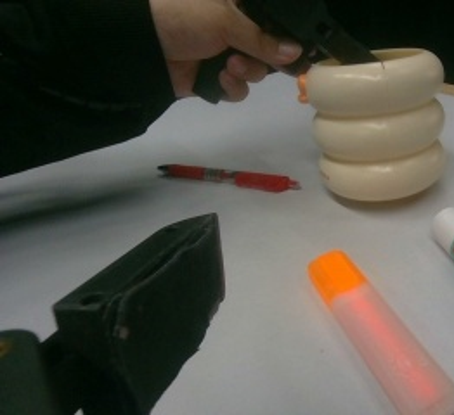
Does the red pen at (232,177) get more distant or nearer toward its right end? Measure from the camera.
Nearer.
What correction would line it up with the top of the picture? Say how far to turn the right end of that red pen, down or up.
Turn it up by 7°.
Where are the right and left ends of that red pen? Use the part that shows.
(299,186) and (158,168)
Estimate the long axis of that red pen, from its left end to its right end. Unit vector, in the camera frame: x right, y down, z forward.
[0.79, 0.13, -0.60]
